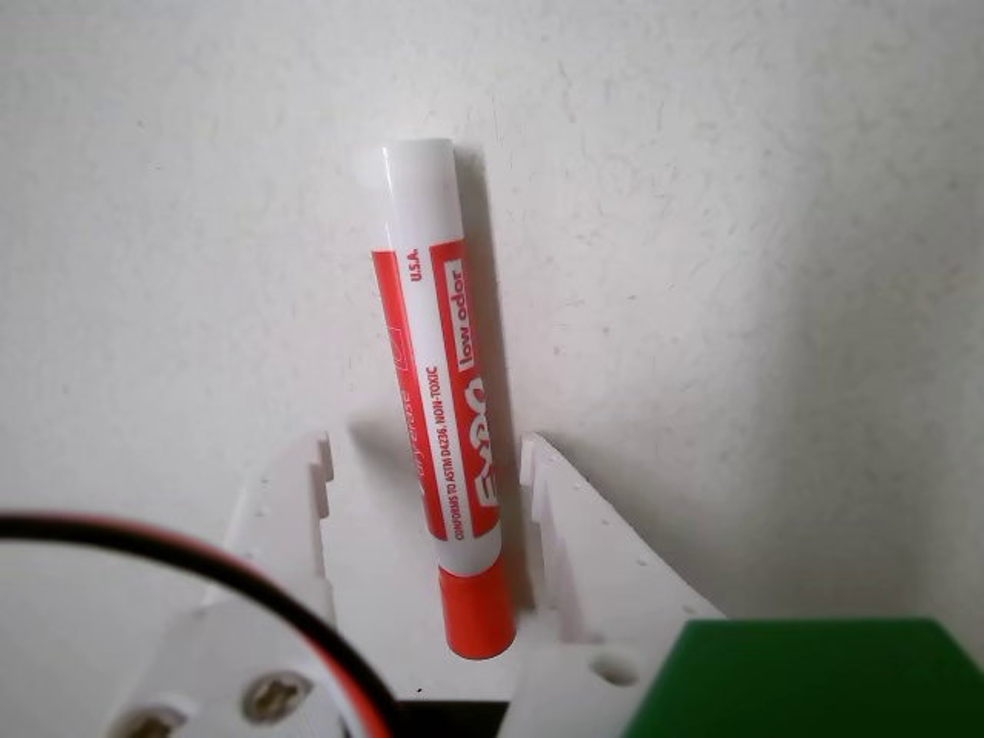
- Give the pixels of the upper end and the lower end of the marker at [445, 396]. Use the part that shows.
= [403, 141] and [487, 657]
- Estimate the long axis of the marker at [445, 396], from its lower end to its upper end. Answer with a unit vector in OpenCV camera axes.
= [-0.11, -0.93, -0.35]
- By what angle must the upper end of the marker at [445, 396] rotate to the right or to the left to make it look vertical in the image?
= Turn it 9° to the right.
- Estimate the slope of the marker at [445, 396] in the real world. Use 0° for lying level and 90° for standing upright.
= 1°.
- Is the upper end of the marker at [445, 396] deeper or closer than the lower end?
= Closer.
